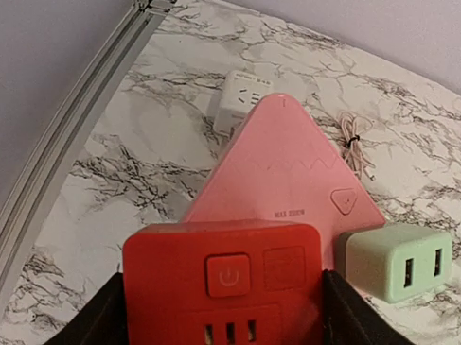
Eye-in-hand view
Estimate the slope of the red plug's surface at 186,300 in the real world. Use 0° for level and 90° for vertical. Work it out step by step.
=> Normal (right, down, forward): [0.14, -0.13, -0.98]
Up: [0.18, -0.41, -0.90]
Result: 17°
